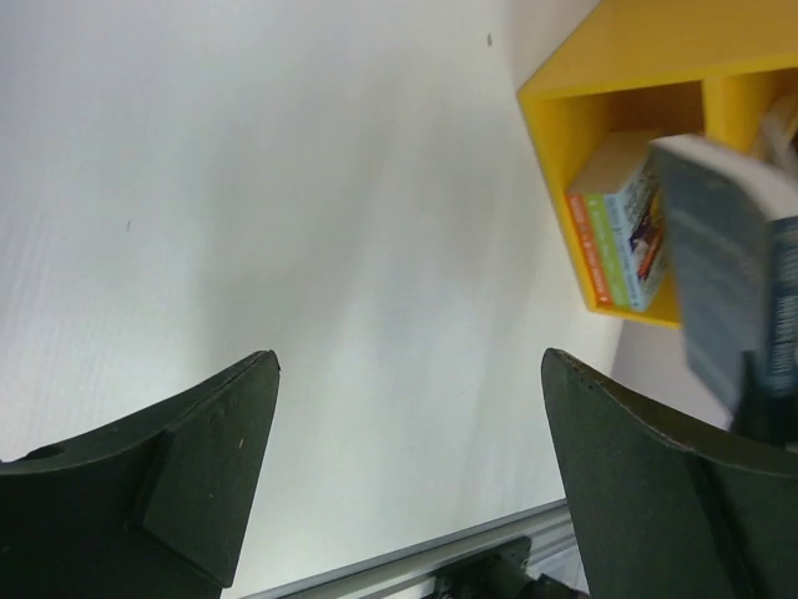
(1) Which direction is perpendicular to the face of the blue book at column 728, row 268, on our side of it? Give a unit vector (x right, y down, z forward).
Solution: (-0.94, 0.26, 0.23)
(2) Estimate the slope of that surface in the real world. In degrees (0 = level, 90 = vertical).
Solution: 42 degrees.
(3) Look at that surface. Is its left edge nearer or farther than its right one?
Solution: Farther.
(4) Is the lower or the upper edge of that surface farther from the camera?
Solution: The lower edge.
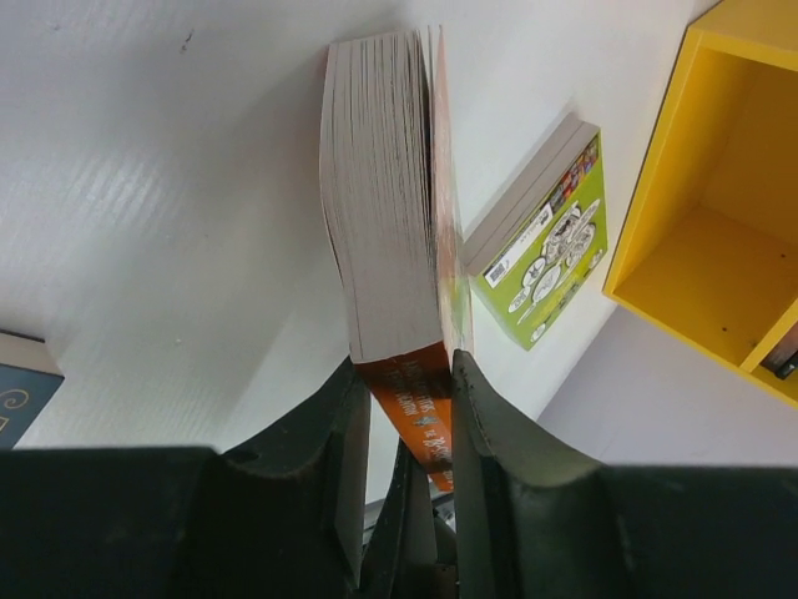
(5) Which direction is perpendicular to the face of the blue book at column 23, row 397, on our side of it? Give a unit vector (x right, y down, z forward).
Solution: (0.65, 0.52, -0.56)
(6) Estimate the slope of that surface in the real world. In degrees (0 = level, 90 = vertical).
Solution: 2 degrees.
